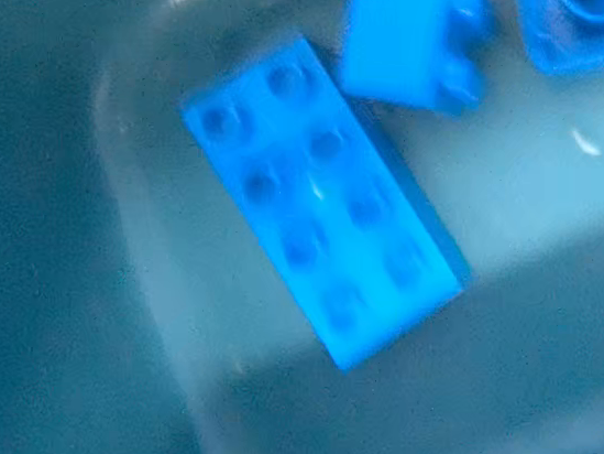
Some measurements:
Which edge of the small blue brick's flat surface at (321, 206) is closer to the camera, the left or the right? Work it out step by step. Normal (right, down, forward): x=-0.37, y=0.05, z=-0.93
Result: right
